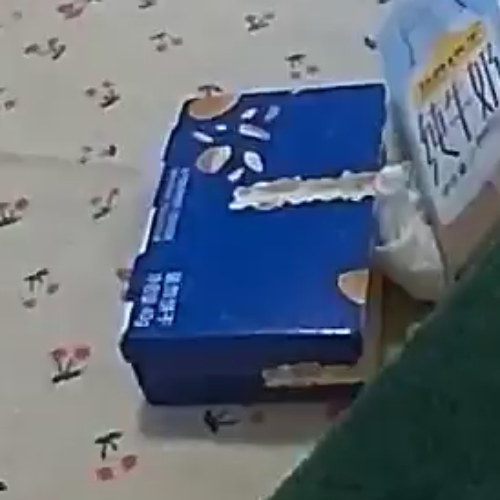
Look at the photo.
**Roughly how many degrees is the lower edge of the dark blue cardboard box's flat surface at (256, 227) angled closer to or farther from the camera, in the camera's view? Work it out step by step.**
Normal (right, down, forward): x=-0.20, y=-0.70, z=-0.68
Result: 47° closer to the camera

